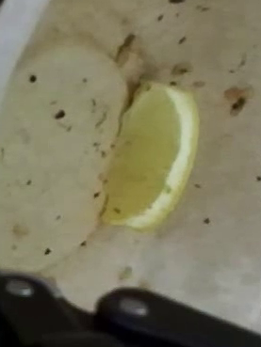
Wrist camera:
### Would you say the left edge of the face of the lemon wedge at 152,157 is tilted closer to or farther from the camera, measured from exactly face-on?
Farther.

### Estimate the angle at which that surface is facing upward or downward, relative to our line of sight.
Down by 8 degrees.

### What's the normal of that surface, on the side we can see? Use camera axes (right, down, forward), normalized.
(-0.26, 0.15, -0.95)

